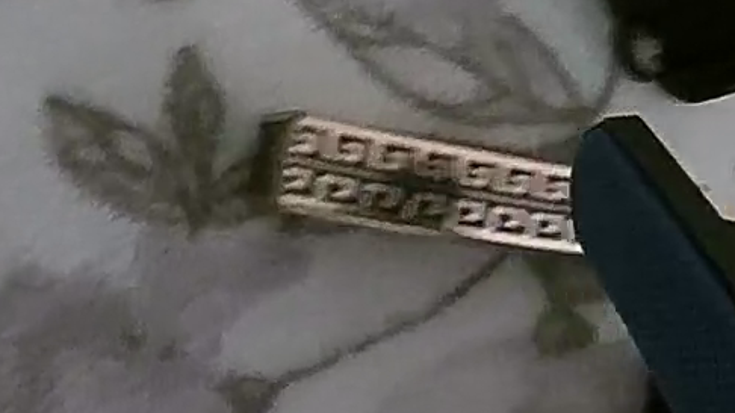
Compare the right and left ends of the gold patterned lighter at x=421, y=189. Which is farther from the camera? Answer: the right end
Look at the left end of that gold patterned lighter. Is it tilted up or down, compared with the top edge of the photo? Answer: up
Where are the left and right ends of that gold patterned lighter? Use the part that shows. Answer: x=256, y=157 and x=587, y=214
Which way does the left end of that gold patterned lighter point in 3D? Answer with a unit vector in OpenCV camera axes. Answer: [-0.93, -0.18, -0.32]
